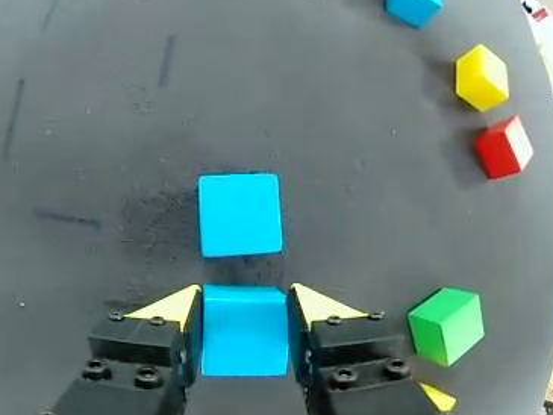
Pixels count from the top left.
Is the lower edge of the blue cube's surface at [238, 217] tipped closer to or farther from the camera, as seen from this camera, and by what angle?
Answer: closer by 4°
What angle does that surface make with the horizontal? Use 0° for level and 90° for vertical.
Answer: 0°
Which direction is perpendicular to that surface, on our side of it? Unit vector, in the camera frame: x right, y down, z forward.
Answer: [0.23, -0.09, -0.97]
